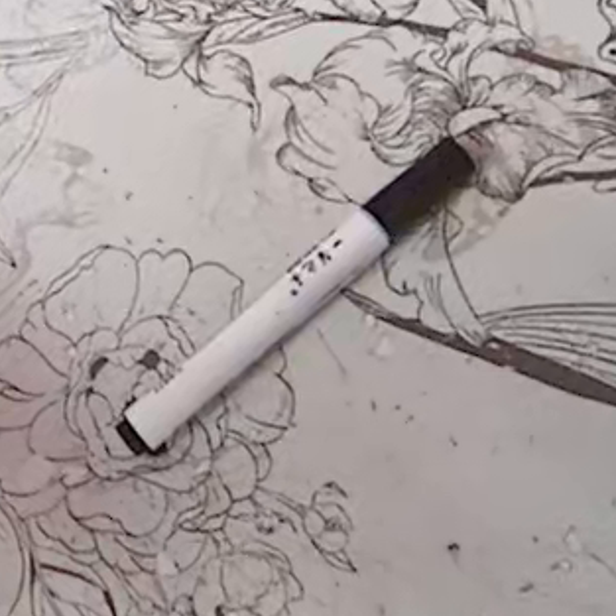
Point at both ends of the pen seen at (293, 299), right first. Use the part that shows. (468, 144) and (126, 446)
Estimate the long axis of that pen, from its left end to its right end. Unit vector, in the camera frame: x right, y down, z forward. x=0.75, y=-0.66, z=0.07
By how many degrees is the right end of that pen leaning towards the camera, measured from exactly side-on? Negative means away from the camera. -4
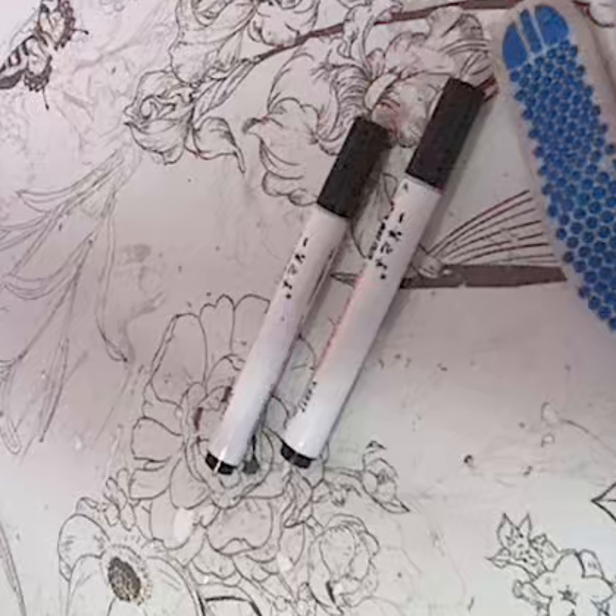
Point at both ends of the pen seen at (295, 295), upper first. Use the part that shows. (374, 120) and (215, 471)
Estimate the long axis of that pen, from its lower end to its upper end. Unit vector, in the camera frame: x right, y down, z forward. x=0.43, y=-0.88, z=-0.19
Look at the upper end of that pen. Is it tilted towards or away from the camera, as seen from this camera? towards
